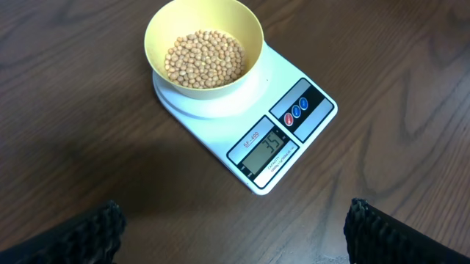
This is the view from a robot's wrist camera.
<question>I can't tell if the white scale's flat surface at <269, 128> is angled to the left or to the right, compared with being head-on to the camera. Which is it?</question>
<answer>right</answer>
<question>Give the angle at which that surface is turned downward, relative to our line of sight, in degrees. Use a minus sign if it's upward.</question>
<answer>-18</answer>
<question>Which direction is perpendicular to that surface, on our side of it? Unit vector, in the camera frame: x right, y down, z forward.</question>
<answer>(0.12, -0.28, -0.95)</answer>
